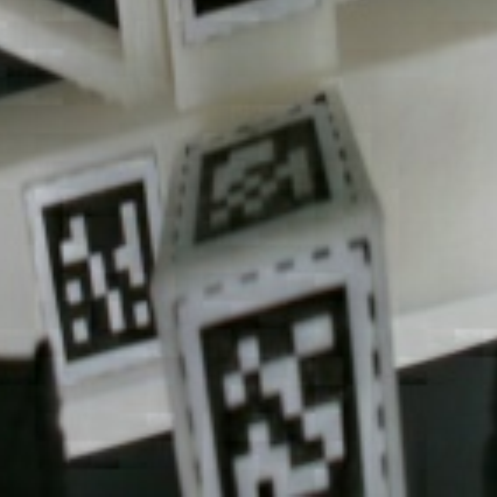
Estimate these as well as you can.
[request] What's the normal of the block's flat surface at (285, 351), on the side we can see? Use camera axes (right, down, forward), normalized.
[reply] [0.03, 0.43, -0.90]
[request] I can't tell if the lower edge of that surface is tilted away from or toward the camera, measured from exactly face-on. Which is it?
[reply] away
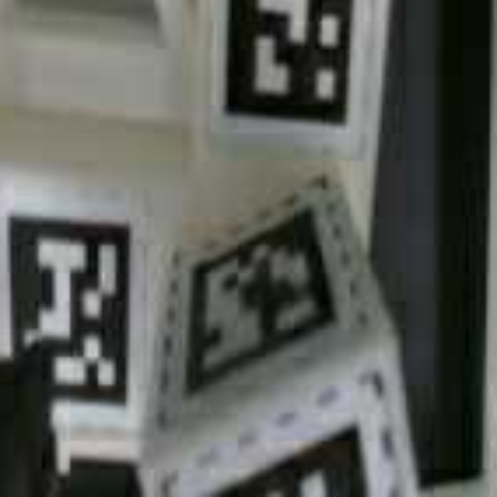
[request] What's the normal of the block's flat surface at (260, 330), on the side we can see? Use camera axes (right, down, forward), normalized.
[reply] [-0.29, -0.85, -0.43]
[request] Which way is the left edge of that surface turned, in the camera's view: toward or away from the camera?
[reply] away
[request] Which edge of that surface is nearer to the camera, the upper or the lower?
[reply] lower
